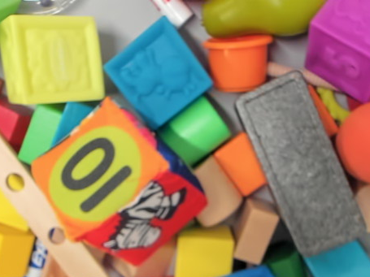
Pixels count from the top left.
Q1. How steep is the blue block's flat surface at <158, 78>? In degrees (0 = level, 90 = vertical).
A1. 5 degrees

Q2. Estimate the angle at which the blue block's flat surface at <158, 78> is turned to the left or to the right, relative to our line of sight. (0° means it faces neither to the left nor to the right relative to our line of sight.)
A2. Left by 4 degrees

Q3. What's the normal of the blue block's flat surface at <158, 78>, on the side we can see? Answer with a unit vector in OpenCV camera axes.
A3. [-0.01, 0.11, -0.99]

